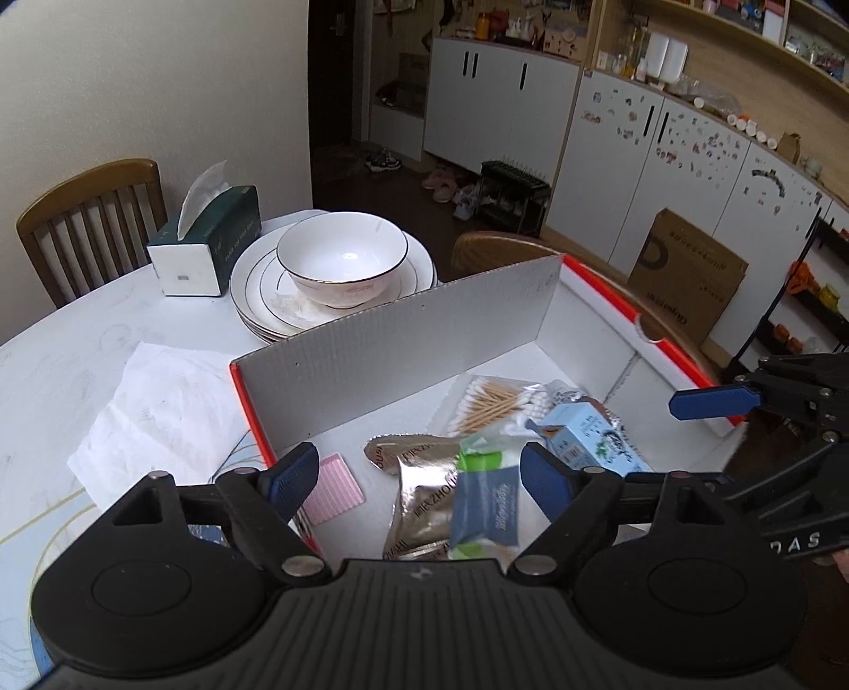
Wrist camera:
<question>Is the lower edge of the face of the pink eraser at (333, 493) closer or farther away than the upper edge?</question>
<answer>closer</answer>
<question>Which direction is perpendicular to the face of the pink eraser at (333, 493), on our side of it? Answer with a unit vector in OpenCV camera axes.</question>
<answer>(0.09, -0.68, -0.73)</answer>
